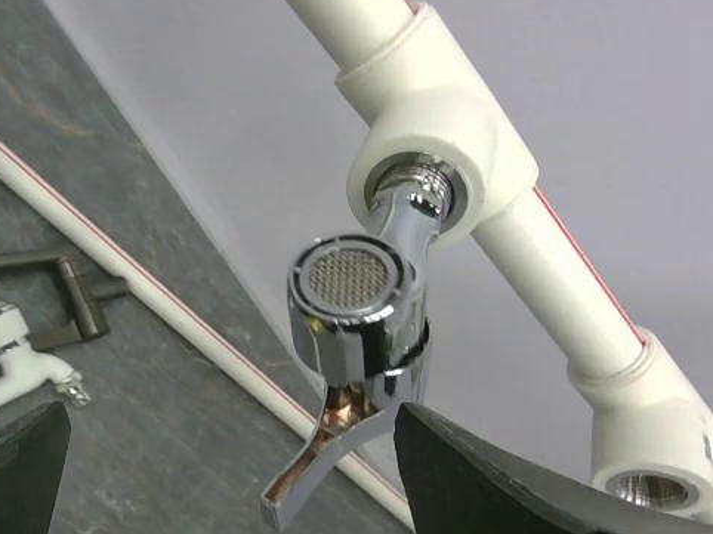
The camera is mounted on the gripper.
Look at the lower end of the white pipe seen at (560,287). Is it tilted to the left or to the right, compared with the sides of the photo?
to the right

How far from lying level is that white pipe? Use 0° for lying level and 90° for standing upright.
1°

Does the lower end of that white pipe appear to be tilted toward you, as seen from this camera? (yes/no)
no

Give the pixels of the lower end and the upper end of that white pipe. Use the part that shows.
(621,371) and (503,208)

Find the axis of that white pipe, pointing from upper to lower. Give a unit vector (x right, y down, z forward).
x=0.61, y=0.67, z=0.43

